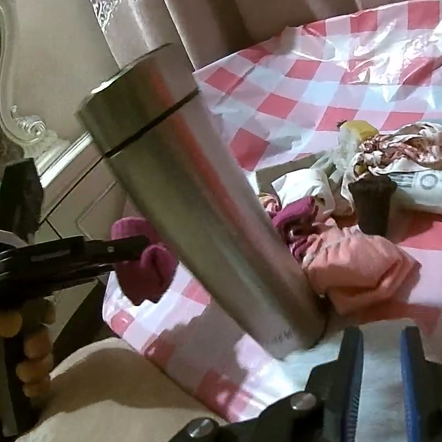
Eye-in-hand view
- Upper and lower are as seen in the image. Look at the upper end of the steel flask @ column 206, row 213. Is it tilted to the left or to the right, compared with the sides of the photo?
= To the left
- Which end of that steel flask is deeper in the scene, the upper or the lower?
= The lower end
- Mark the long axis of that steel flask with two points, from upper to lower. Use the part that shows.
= column 124, row 66 and column 308, row 349
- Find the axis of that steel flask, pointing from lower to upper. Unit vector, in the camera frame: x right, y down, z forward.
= (-0.51, -0.73, -0.45)
